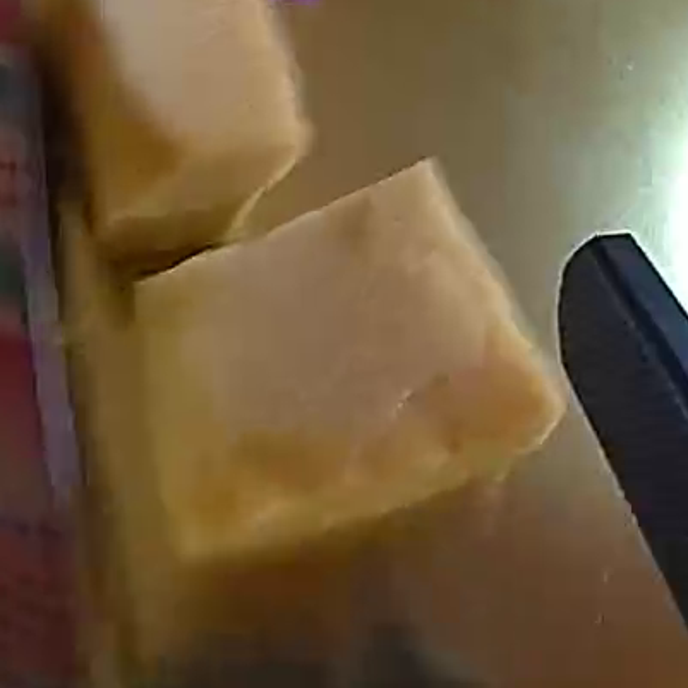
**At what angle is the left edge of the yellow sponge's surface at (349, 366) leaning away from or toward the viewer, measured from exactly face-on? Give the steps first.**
Normal (right, down, forward): [0.04, -0.21, -0.98]
Result: Toward the viewer by 3 degrees.

